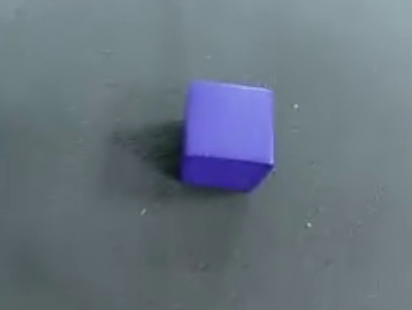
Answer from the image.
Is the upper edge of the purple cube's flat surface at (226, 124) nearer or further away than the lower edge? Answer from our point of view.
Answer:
further away
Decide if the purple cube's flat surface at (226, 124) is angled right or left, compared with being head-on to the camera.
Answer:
right
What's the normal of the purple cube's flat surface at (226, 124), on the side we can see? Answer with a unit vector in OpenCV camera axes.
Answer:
[0.10, -0.40, -0.91]
